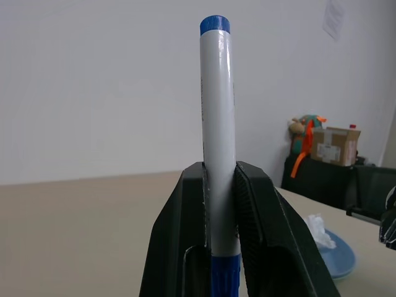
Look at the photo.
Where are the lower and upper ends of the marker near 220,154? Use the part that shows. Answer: 226,296 and 213,15
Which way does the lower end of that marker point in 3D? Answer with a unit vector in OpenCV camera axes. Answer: [0.04, 1.00, -0.09]
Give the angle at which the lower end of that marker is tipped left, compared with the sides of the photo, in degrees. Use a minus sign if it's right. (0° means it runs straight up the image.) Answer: -3
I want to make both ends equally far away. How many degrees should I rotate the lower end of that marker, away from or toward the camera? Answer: turn it away from the camera by 4°
